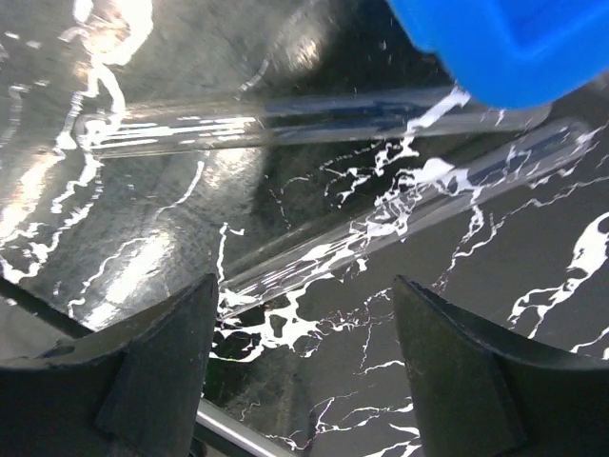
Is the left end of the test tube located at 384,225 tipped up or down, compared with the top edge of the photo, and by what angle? down by 25 degrees
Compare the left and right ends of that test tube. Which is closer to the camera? right
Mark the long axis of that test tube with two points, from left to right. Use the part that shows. 215,305 and 589,129
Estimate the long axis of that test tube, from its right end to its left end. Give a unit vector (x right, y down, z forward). (-0.84, 0.43, 0.33)
